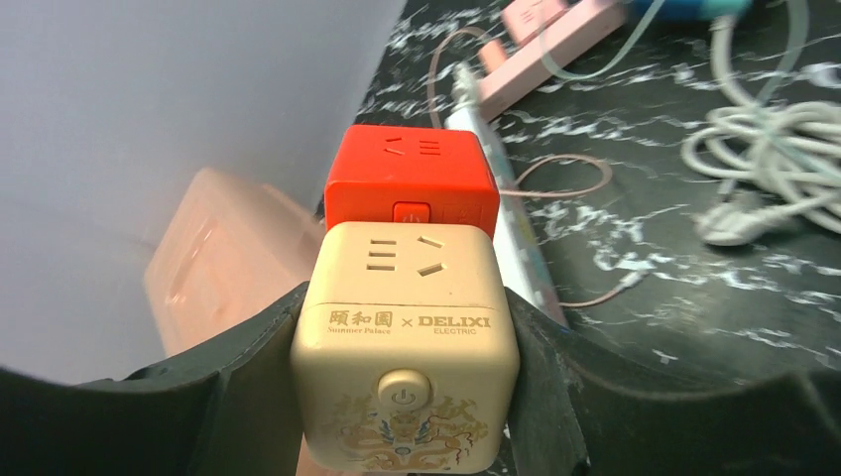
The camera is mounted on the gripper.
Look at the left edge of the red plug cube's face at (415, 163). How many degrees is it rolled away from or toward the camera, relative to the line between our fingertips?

3° toward

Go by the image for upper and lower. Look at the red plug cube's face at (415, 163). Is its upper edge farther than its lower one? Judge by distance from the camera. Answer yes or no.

Yes

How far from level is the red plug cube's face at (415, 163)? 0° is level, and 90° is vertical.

51°

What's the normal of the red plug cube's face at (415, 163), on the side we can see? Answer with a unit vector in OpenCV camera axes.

(0.06, -0.82, -0.57)

